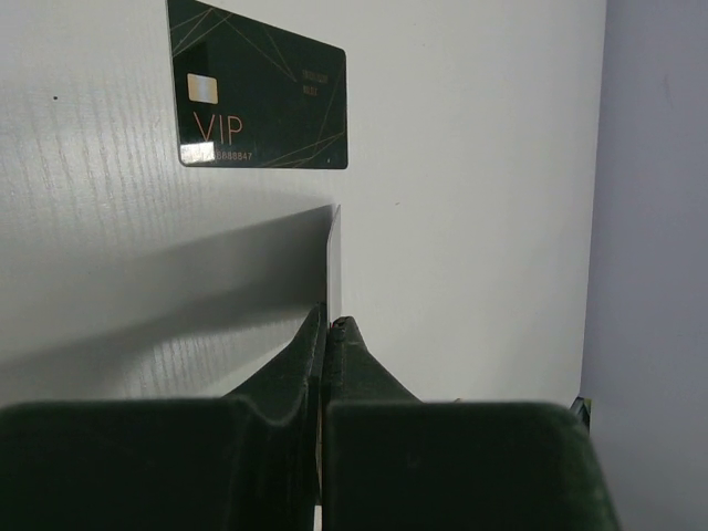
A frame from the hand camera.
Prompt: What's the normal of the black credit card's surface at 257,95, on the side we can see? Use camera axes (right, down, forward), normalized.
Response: [0.76, 0.11, -0.64]

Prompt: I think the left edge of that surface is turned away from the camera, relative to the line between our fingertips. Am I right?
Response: Nope

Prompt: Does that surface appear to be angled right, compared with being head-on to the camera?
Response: Yep

